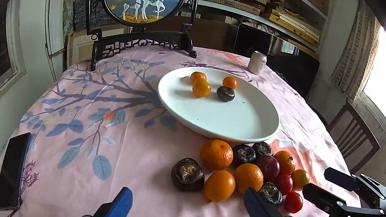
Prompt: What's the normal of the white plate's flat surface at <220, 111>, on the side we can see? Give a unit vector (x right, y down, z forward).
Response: (0.19, -0.78, -0.60)

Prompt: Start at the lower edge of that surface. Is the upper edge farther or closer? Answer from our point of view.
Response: Farther

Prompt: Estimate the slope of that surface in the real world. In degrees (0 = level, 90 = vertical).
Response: 3 degrees

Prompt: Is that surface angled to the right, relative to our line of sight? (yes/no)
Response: Yes

